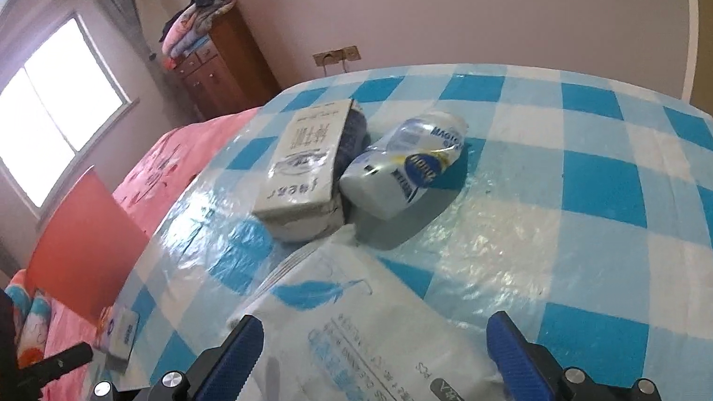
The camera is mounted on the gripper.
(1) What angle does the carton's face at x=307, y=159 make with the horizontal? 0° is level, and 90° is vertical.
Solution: 8°
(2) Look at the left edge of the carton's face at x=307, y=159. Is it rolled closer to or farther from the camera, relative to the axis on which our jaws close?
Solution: Farther
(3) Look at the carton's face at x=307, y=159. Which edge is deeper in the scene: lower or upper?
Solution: Upper
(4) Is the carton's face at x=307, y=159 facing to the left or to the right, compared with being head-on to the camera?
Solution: Left
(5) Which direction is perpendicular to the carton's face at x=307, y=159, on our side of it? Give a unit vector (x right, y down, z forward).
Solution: [-0.24, -0.68, -0.69]
